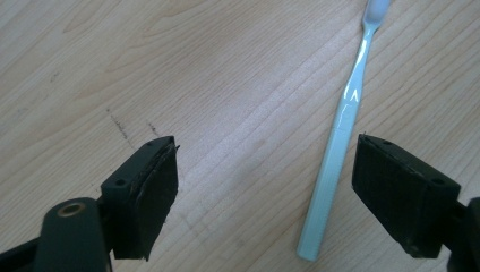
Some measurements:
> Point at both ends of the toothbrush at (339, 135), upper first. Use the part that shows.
(377, 0) and (305, 258)
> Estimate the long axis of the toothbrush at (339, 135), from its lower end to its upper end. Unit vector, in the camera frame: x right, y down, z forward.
(0.30, -0.95, 0.08)
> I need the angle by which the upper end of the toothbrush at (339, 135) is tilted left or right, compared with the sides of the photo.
16 degrees right
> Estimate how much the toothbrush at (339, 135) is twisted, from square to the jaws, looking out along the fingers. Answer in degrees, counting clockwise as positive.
19
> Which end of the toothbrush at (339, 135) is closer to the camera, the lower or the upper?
Lower
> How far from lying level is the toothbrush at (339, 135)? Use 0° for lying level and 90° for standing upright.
1 degree
